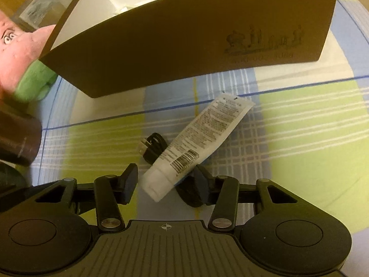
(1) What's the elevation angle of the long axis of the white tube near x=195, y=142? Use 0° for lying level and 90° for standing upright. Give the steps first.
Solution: Ends: upper x=242, y=92; lower x=145, y=191
Axis, lower to upper (right, down, forward): x=0.67, y=-0.65, z=0.36
Up: x=-0.28, y=-0.28, z=-0.92
Result: 20 degrees
